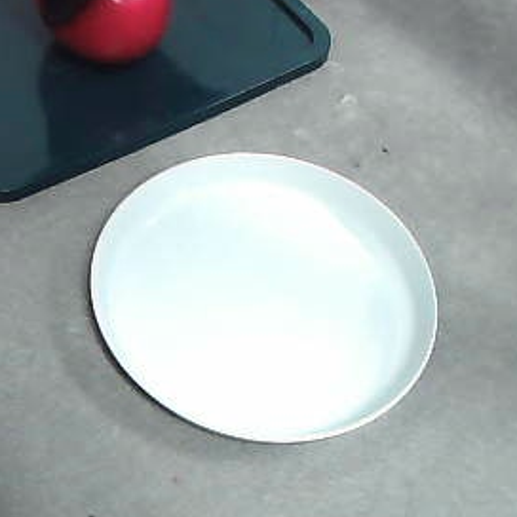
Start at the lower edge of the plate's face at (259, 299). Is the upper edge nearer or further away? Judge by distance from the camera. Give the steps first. Normal (right, down, forward): x=0.16, y=-0.59, z=-0.79
Result: Further away
